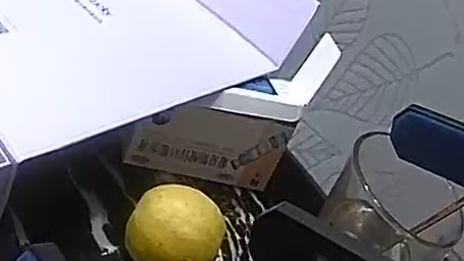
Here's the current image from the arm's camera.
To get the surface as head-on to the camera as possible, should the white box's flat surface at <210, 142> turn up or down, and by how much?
Turn it up by 40 degrees.
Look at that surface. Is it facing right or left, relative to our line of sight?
Right.
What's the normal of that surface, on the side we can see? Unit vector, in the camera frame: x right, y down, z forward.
[0.20, 0.62, -0.75]
